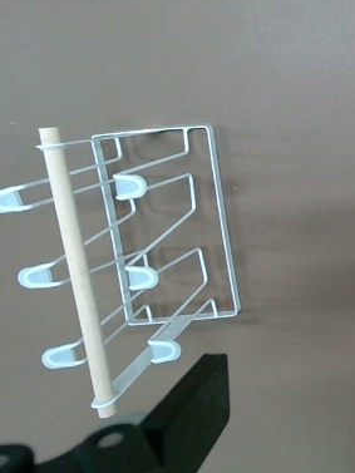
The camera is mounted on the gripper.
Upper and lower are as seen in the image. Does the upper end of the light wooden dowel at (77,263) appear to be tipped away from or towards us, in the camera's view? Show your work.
Ends: upper (49,127); lower (105,401)
Axis, lower to upper (right, down, forward): (-0.16, -0.95, -0.27)
Result: towards

